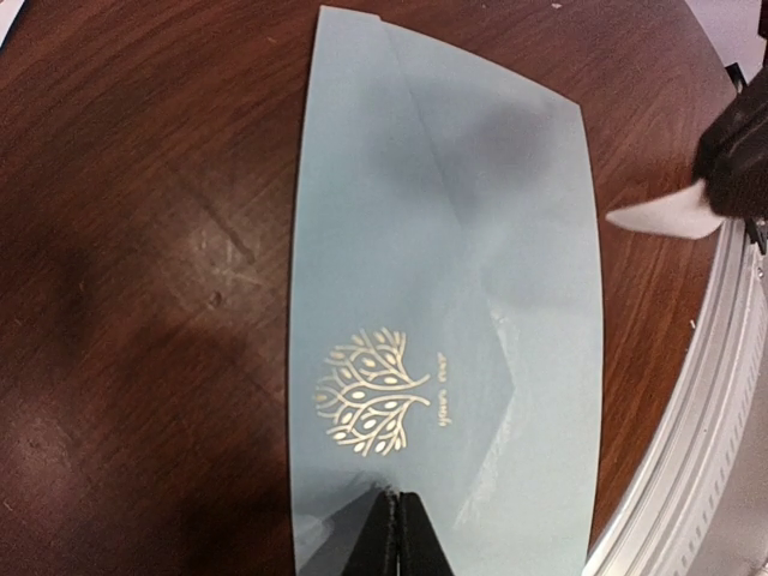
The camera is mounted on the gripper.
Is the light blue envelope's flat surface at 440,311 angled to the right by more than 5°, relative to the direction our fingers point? yes
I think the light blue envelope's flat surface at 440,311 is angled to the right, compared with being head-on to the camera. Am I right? yes
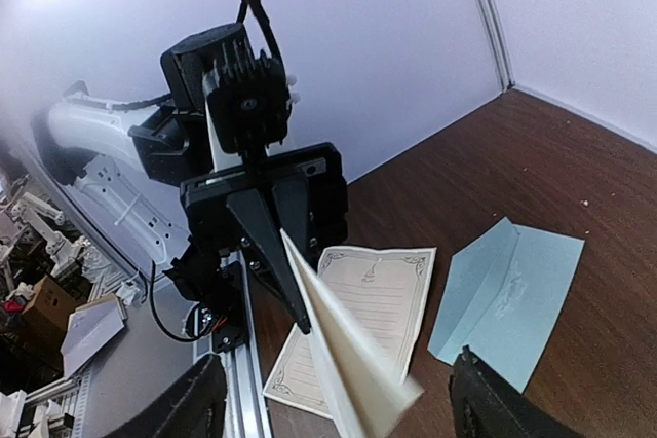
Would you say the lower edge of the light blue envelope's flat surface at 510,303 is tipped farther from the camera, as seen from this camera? no
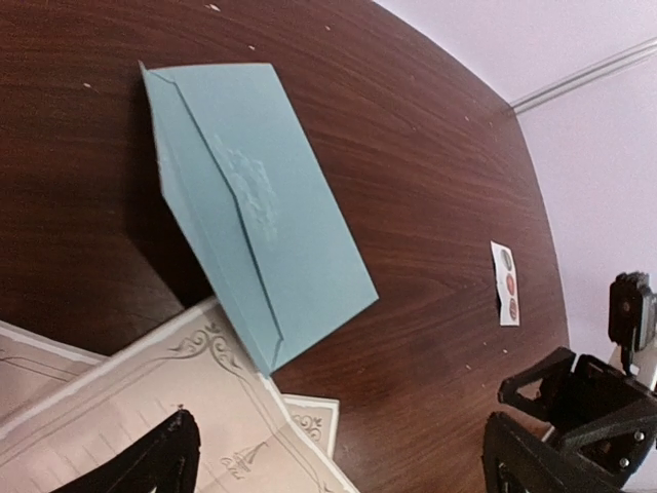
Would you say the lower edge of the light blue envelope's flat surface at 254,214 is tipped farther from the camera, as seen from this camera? no
